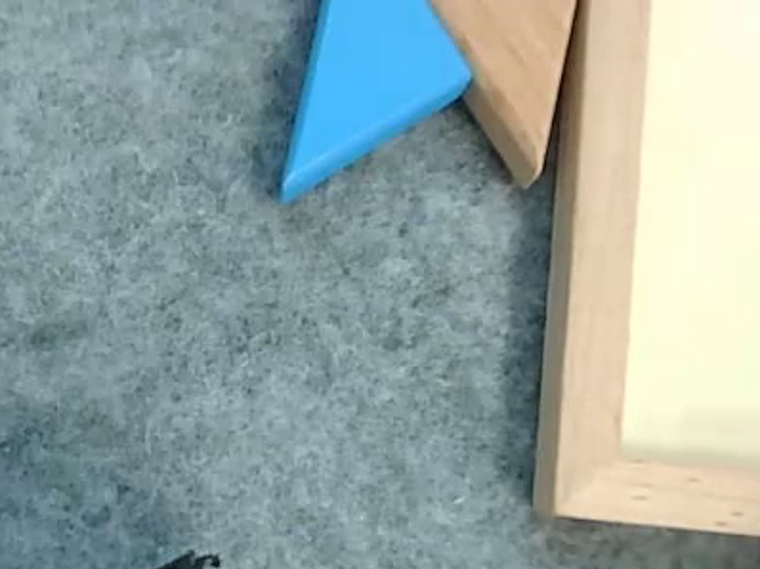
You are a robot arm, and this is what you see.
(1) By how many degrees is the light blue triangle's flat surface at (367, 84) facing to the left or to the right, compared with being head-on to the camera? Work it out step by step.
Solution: Normal (right, down, forward): [0.20, -0.21, -0.96]
Result: 11 degrees to the right
